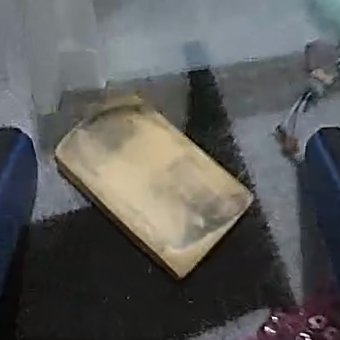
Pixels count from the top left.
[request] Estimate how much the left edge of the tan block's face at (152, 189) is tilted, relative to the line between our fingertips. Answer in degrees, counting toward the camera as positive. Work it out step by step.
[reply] Normal (right, down, forward): (0.14, -0.22, -0.97)
Line between the fingertips: (1.00, 0.00, 0.01)
Result: 7
